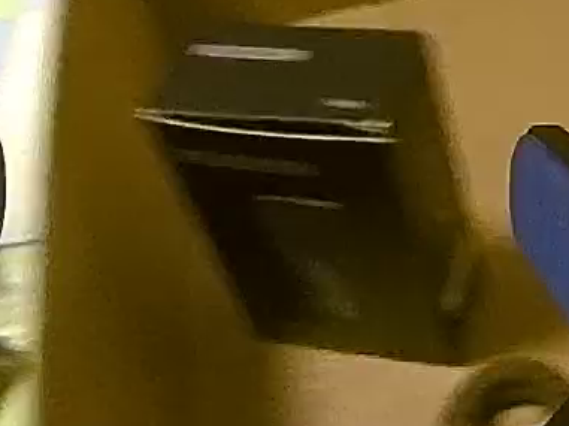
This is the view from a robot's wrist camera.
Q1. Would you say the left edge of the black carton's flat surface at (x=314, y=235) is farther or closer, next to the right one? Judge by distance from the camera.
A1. Farther

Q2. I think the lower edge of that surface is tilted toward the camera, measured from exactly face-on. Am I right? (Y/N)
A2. N

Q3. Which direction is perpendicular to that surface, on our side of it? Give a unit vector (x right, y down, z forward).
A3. [-0.30, 0.78, -0.55]

